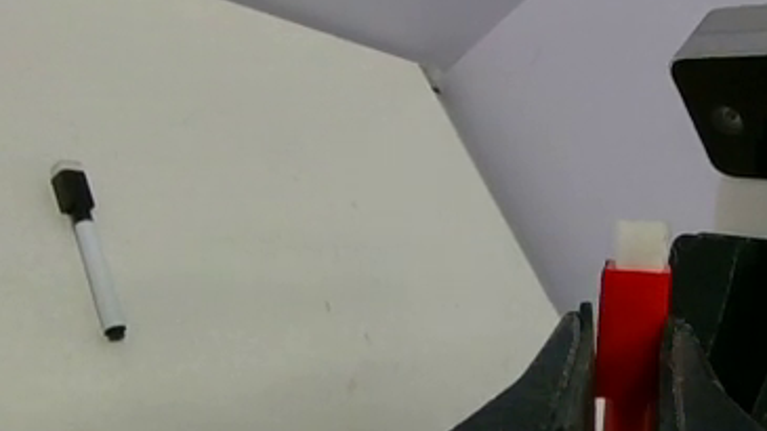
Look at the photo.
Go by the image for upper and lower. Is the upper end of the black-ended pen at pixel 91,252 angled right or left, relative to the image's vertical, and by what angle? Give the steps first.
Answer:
Ends: upper 65,161; lower 117,340
Result: Left by 16°
